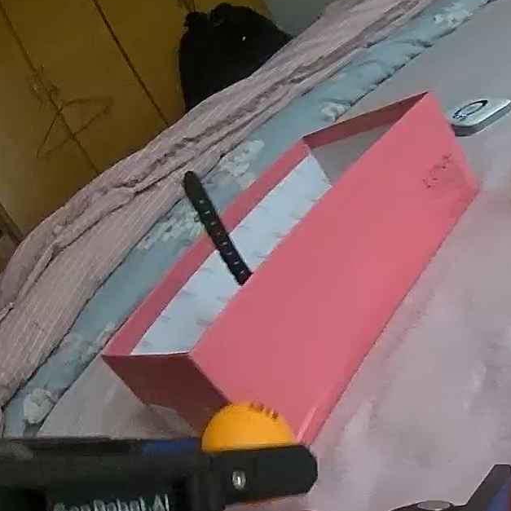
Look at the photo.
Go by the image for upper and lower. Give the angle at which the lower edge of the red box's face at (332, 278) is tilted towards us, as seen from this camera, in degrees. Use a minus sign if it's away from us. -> 7
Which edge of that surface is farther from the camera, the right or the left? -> right
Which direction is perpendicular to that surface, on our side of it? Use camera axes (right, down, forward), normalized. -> (0.52, -0.12, -0.84)
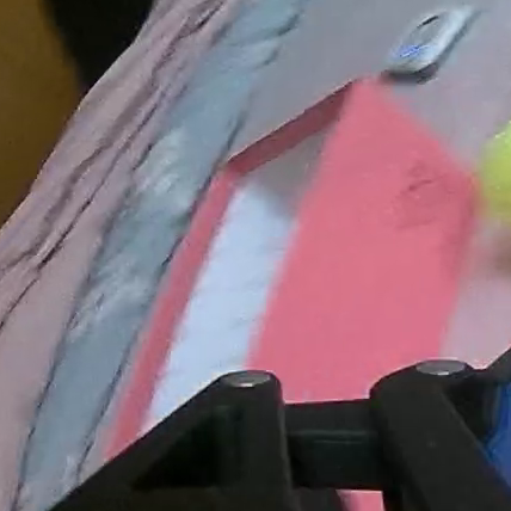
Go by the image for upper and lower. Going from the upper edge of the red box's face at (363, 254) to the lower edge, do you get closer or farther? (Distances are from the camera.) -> closer
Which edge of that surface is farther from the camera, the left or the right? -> right
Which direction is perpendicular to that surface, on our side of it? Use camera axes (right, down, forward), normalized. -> (0.46, -0.23, -0.86)
